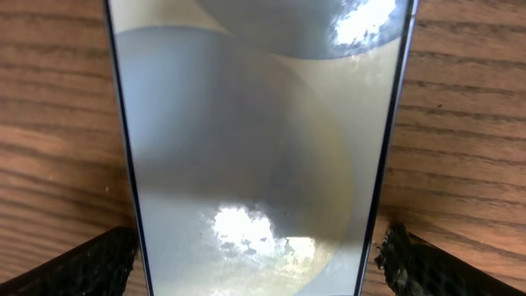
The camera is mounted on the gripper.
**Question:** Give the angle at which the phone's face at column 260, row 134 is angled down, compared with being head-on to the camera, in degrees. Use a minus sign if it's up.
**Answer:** 18

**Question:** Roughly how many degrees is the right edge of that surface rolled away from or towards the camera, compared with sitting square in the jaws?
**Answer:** Towards by 1 degree.

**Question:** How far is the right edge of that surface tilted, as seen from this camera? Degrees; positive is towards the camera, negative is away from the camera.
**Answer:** 2

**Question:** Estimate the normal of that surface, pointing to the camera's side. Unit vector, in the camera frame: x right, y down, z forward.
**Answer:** (-0.02, 0.36, -0.93)

